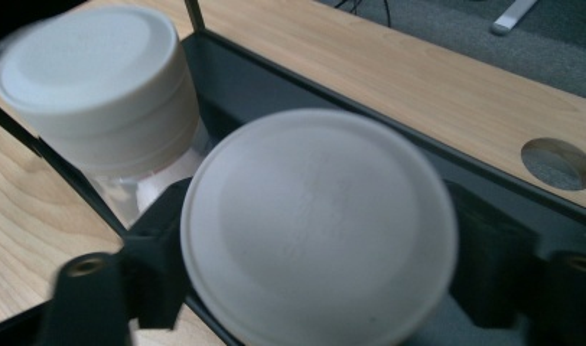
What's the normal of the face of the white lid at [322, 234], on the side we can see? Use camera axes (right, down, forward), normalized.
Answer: x=-0.01, y=-0.53, z=-0.85
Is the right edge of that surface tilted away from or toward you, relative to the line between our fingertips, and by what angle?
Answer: 3° toward.
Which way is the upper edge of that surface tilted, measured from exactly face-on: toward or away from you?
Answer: Away.
